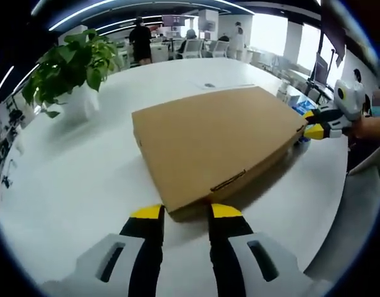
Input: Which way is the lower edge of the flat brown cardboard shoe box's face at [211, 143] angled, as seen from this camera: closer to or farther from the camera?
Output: Closer to the camera.
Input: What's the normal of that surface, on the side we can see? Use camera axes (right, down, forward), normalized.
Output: [0.01, -0.64, -0.77]
